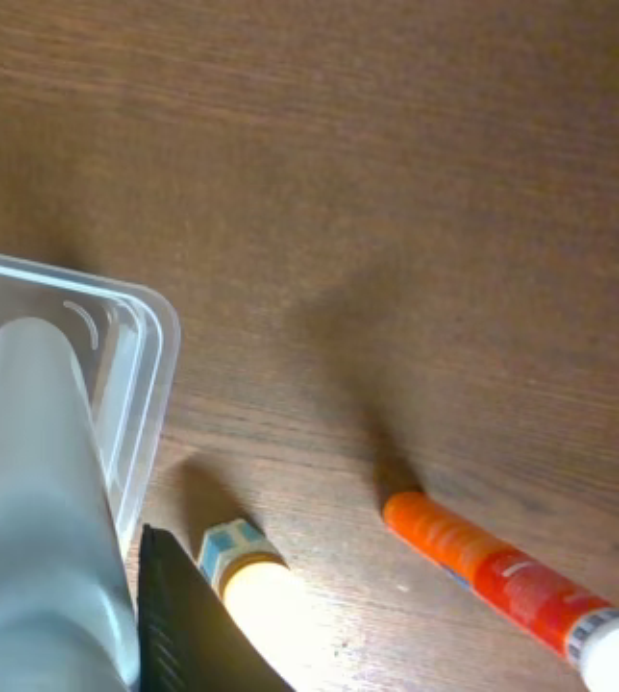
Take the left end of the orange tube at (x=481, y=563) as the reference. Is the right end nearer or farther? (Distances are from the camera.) nearer
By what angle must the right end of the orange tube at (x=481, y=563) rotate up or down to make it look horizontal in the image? turn it 34 deg up
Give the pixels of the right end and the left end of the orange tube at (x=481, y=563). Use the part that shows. (x=600, y=641) and (x=388, y=500)
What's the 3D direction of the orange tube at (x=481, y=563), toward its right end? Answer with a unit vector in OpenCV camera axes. (0.40, 0.13, -0.91)
